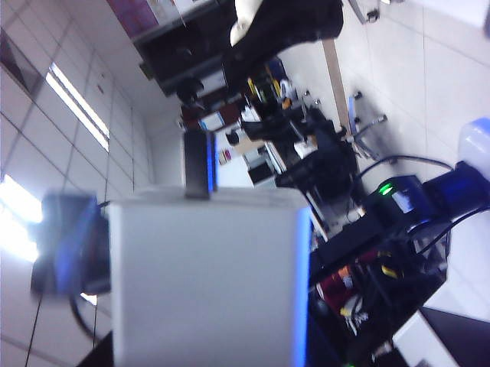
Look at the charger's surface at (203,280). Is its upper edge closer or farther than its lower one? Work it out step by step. Normal (right, down, forward): x=-0.06, y=0.09, z=-0.99
Result: Closer
